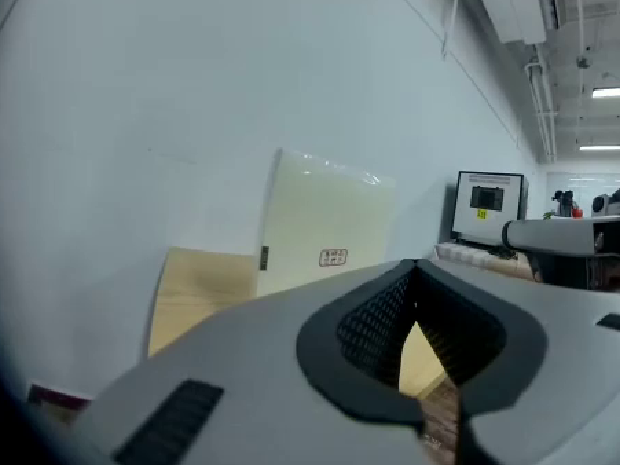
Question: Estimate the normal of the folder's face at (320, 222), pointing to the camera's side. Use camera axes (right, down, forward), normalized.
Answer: [0.38, 0.30, -0.87]

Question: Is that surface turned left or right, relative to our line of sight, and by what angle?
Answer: right by 26°

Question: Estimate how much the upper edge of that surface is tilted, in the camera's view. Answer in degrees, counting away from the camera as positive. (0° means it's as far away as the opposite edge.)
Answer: -17

